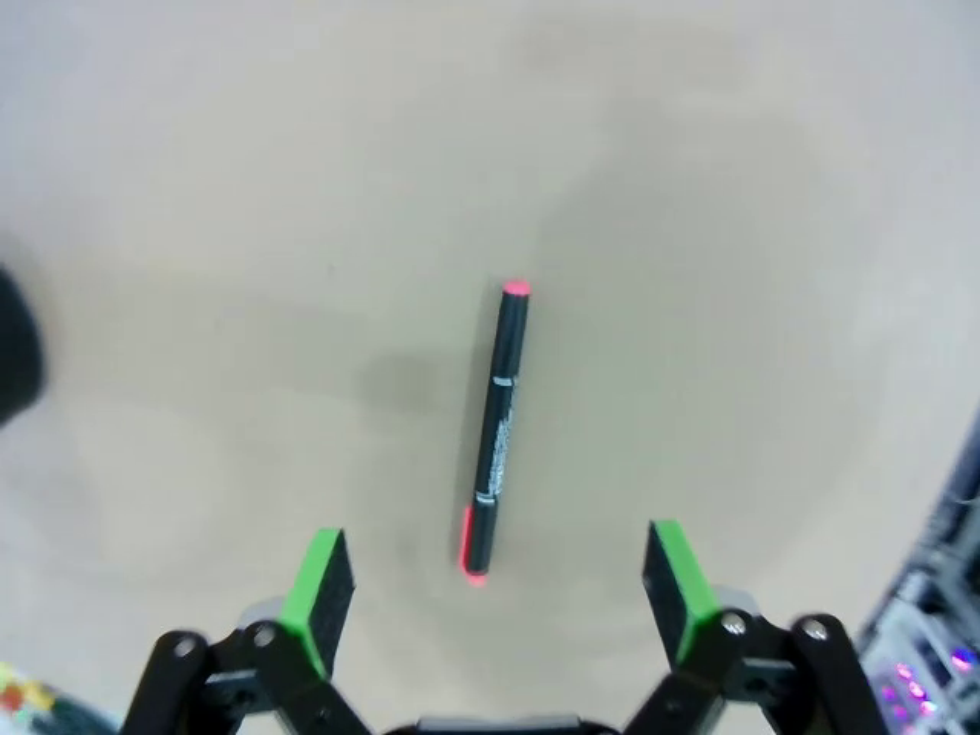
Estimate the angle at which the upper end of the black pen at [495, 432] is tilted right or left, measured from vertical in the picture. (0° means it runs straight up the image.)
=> right by 9 degrees
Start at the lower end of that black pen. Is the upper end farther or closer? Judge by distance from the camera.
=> closer
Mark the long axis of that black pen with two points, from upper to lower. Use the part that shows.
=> [519, 280] and [470, 583]
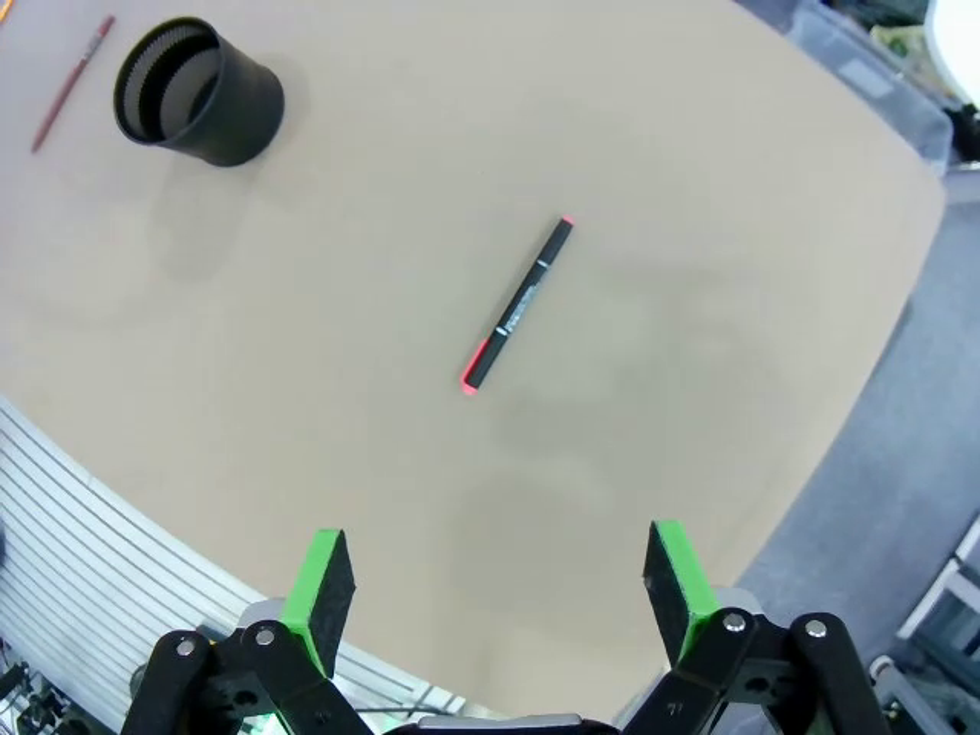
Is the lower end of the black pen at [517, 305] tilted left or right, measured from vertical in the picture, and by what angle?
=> left by 32 degrees
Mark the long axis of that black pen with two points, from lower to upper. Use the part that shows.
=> [463, 392] and [571, 218]
